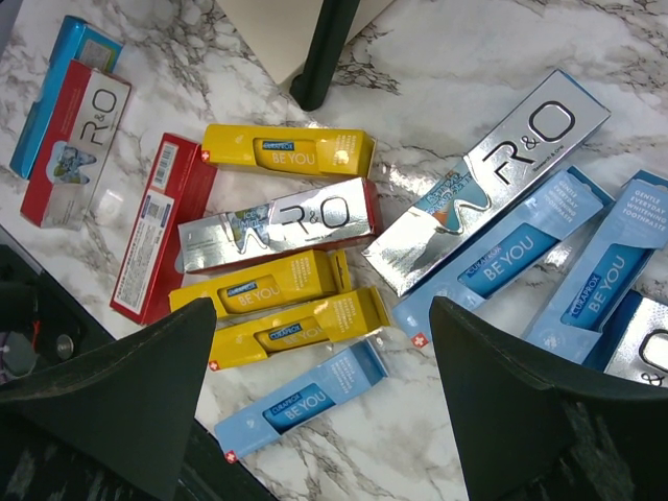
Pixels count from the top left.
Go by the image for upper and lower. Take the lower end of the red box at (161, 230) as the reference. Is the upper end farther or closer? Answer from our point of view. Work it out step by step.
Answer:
Ends: upper (191, 141); lower (131, 321)
Axis, lower to upper (right, down, forward): [0.35, -0.93, -0.08]
Result: closer
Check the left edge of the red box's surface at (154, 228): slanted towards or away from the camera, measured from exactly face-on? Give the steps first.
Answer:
Normal (right, down, forward): [-0.36, -0.03, -0.93]
Result: away from the camera
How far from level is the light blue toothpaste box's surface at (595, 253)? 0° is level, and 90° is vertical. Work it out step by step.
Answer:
Normal (right, down, forward): [-0.39, -0.03, -0.92]
Up: [-0.38, -0.03, -0.92]
Result: 0 degrees
